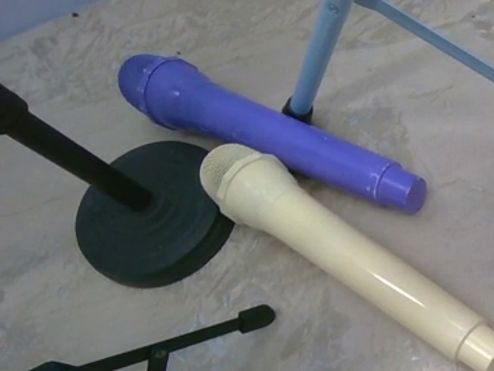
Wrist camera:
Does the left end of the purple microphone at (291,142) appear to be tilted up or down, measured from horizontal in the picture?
Up
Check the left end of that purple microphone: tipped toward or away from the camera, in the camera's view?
Away from the camera
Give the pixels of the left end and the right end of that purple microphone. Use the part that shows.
(119,69) and (425,198)
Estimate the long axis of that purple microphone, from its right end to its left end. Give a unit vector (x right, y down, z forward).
(-0.70, -0.32, 0.64)
